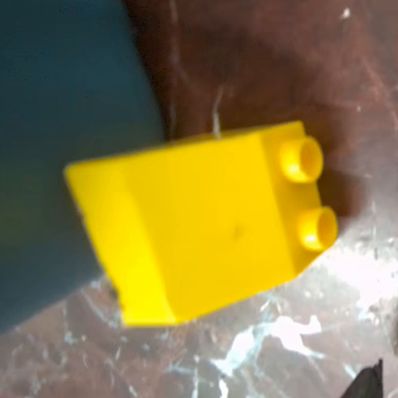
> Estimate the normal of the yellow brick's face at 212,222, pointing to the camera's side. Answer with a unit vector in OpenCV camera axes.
(-0.06, 0.13, -0.99)
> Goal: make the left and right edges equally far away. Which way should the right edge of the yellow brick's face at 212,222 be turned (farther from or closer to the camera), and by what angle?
turn it 2 degrees farther from the camera
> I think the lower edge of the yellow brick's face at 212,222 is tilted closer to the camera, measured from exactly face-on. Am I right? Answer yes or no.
no
